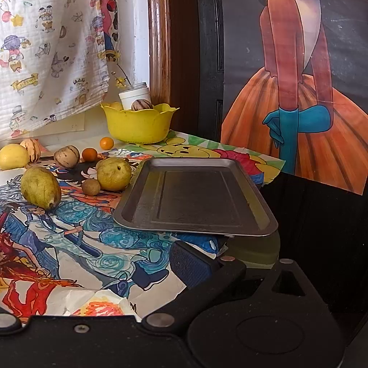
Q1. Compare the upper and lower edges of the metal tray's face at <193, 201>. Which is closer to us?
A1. lower

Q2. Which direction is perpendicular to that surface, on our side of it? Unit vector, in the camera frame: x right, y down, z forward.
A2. x=0.04, y=-0.93, z=-0.36

